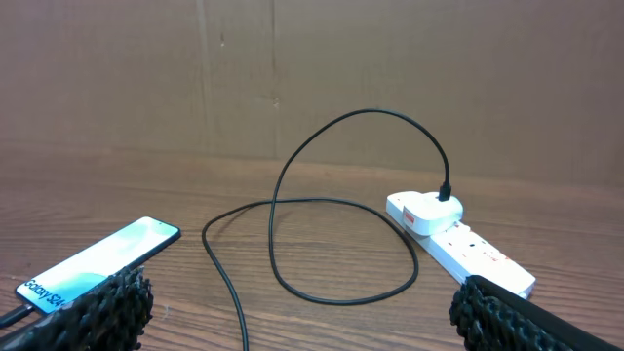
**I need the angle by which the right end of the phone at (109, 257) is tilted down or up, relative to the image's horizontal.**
Up by 29 deg

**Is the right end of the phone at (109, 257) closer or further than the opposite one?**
Further

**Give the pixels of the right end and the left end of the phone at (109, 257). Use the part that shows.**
(174, 221) and (23, 305)

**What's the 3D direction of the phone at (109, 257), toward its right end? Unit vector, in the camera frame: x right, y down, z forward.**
[0.53, -0.37, 0.76]

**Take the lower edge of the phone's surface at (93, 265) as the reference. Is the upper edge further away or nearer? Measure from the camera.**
Further away

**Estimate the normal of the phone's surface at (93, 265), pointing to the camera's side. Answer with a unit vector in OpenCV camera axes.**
[0.00, -0.90, -0.44]

